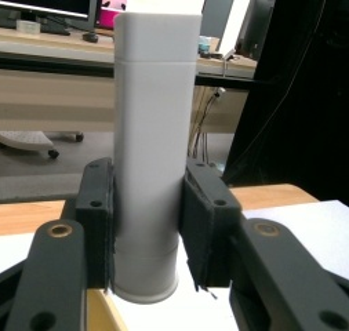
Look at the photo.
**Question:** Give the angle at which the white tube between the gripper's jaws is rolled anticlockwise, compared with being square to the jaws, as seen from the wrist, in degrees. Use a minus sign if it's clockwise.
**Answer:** -2

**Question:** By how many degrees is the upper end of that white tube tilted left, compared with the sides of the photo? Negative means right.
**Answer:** -4

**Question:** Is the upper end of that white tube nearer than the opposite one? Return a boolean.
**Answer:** true

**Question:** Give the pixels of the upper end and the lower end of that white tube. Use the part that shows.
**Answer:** (160, 13) and (138, 302)

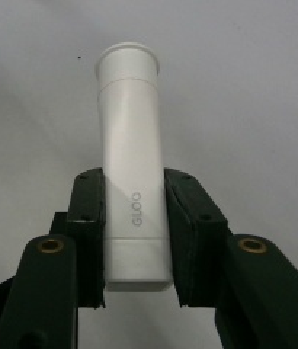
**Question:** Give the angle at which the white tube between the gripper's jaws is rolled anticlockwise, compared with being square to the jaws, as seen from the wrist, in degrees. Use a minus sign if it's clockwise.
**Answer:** 3

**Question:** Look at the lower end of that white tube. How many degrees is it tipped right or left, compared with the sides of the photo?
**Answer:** 4 degrees right

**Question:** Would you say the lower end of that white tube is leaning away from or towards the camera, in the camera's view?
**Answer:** towards

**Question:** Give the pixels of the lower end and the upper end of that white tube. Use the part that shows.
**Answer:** (142, 290) and (124, 42)

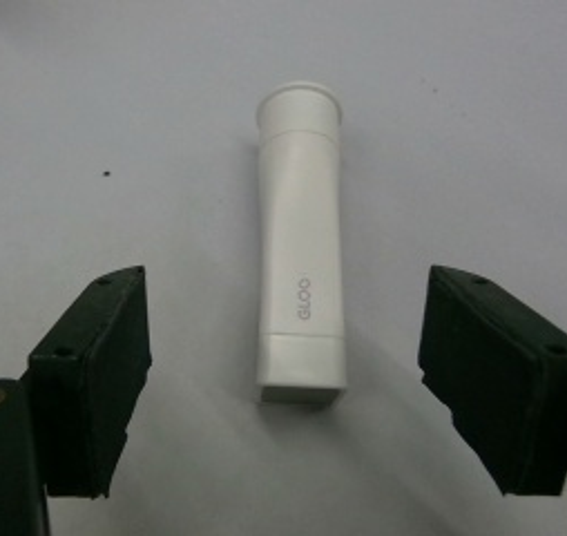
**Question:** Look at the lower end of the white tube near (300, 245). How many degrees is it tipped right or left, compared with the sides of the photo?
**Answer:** 1 degree right

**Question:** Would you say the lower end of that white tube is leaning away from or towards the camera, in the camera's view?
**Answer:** towards

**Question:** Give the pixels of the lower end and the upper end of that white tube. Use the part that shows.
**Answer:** (302, 402) and (297, 83)

